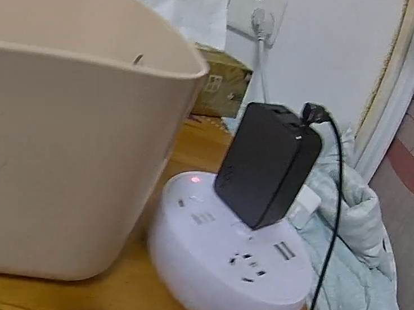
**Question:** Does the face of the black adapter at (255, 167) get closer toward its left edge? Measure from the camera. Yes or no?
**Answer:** No

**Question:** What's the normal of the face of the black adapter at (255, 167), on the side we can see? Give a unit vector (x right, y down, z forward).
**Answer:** [-0.60, 0.10, -0.79]

